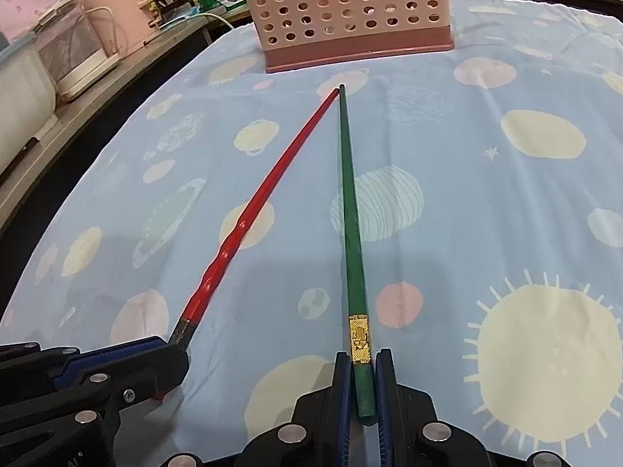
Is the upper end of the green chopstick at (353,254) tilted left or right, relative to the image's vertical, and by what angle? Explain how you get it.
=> Ends: upper (342,84); lower (366,424)
Result: 4° left
